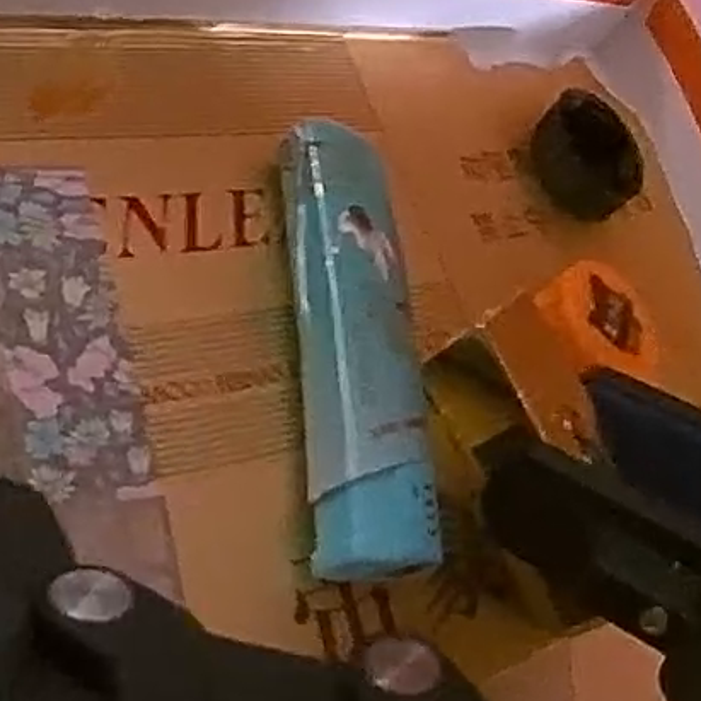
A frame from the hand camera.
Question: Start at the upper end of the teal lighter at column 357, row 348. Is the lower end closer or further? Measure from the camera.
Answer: closer

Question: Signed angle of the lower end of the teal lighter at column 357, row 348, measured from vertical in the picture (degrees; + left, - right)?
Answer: -6

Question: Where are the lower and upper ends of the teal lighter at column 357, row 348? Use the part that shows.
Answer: column 371, row 580 and column 323, row 117

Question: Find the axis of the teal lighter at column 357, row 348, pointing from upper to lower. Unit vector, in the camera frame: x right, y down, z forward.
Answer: x=0.12, y=0.89, z=-0.43

